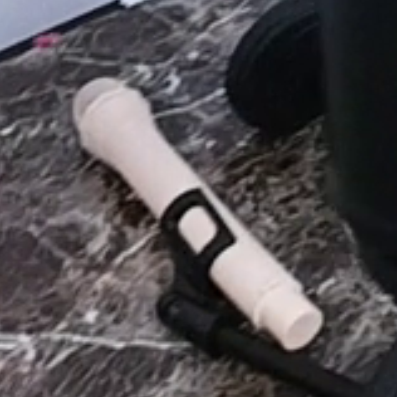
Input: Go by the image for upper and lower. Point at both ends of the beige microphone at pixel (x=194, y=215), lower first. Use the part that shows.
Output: (x=312, y=338) and (x=83, y=87)
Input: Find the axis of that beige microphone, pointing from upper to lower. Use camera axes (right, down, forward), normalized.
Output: (0.51, 0.55, -0.66)
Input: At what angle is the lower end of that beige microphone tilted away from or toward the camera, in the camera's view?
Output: 43° toward
